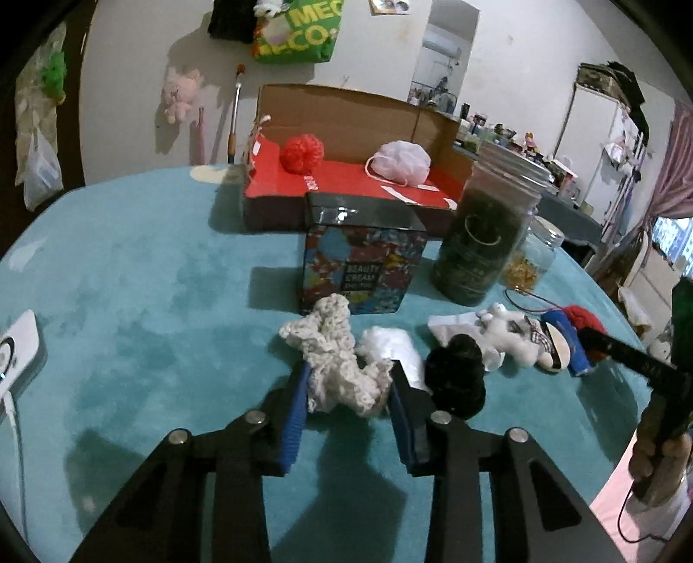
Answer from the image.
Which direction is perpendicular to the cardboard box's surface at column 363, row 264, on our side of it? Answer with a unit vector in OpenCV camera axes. x=0.21, y=0.66, z=-0.72
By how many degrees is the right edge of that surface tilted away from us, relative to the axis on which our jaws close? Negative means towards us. 12
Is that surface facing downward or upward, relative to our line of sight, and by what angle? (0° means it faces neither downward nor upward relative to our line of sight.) 40° down.
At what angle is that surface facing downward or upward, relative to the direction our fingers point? 31° down.
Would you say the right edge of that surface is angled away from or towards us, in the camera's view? Away.
